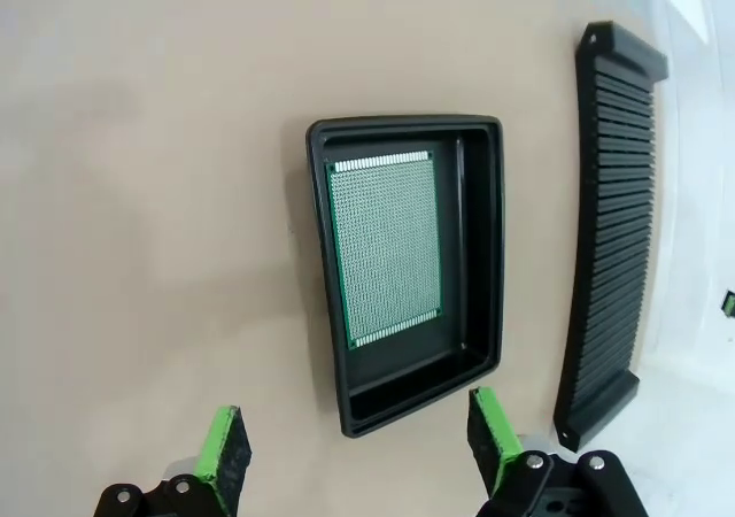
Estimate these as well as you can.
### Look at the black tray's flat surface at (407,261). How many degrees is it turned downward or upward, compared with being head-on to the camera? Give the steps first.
Normal (right, down, forward): (0.52, 0.19, -0.83)
Result: downward by 15 deg

